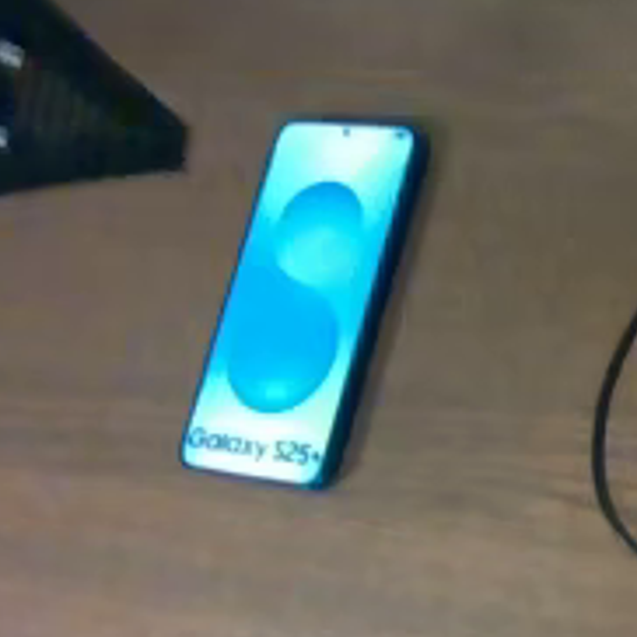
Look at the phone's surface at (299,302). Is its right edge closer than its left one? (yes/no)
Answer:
yes
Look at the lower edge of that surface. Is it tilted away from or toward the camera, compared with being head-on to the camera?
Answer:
toward the camera
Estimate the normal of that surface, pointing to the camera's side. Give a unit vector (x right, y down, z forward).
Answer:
(-0.64, -0.33, -0.69)
